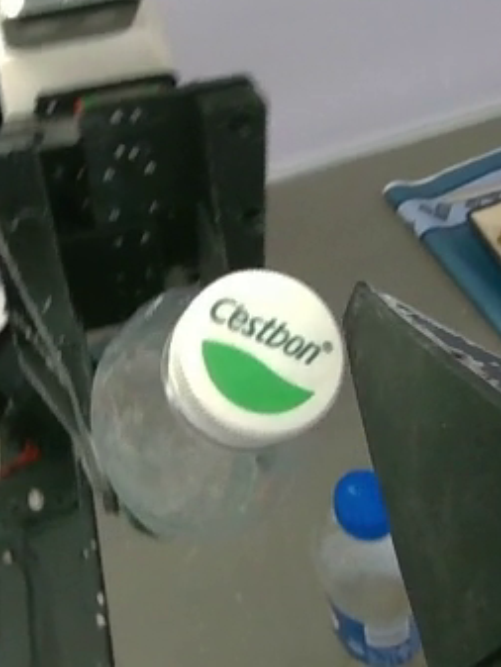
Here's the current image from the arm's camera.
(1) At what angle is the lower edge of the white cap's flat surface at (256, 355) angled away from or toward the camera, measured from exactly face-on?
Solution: 14 degrees toward
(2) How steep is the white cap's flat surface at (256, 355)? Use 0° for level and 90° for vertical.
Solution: 31 degrees
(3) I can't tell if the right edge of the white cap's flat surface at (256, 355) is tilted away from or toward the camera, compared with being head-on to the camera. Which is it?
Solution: away
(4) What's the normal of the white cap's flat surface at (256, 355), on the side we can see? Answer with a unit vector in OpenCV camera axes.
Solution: (0.29, -0.25, -0.92)
